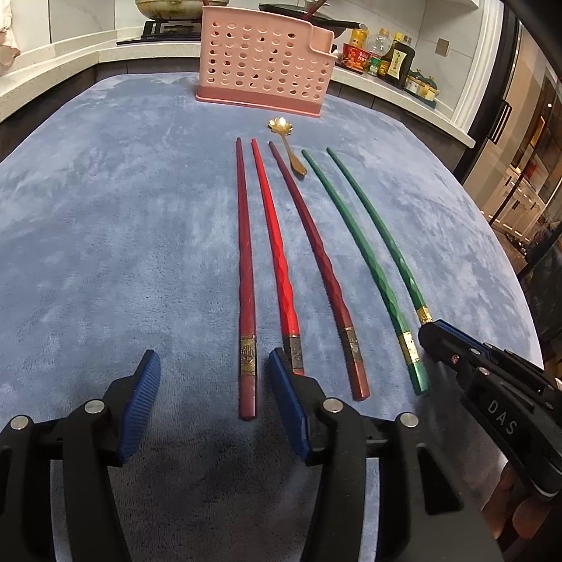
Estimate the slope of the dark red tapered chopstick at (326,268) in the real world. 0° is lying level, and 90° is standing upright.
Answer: 0 degrees
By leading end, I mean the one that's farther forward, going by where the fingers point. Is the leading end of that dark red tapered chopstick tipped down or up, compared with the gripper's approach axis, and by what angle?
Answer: 42 degrees up
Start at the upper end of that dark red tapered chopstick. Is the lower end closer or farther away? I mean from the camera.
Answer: closer
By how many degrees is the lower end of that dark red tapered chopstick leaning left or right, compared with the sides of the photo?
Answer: 20 degrees right
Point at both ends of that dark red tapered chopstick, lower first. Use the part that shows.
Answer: (362,400) and (270,141)
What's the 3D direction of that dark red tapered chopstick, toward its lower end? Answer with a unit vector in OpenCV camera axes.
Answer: [0.21, 0.83, -0.51]
